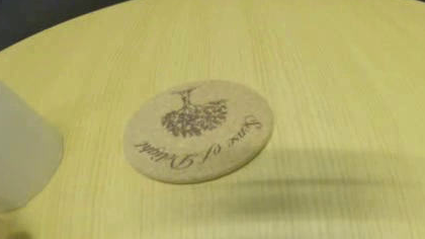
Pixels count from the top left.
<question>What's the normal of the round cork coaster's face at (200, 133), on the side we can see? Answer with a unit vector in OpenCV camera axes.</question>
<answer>x=-0.14, y=-0.72, z=-0.68</answer>
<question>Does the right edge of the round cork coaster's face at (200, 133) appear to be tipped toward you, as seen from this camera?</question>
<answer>yes</answer>
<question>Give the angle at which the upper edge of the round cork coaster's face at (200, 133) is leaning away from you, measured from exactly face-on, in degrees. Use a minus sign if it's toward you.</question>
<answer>44</answer>
